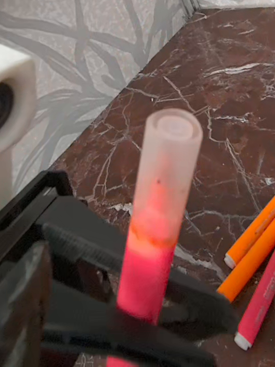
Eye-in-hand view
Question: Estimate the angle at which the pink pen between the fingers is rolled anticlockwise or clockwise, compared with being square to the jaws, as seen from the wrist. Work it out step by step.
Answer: Ends: upper x=176, y=108; lower x=135, y=319
Axis, lower to upper (right, down, forward): [0.14, -0.77, -0.62]
Fingers: [0.04, -0.71, 0.71]
Result: clockwise by 10°

